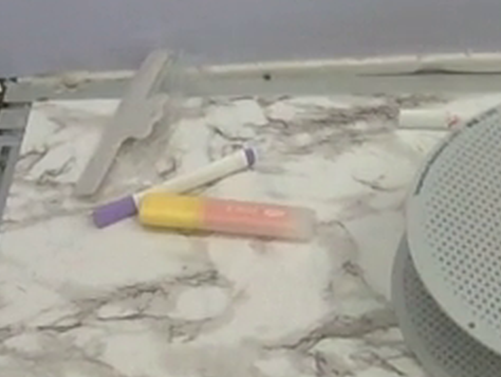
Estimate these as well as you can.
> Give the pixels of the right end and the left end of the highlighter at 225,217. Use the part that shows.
315,225 and 137,210
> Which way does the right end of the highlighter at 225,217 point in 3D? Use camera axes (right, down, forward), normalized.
(0.99, 0.09, -0.05)
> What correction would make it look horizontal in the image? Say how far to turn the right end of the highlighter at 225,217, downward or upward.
turn it 5 deg up
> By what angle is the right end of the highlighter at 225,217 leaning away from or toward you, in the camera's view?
4 deg toward
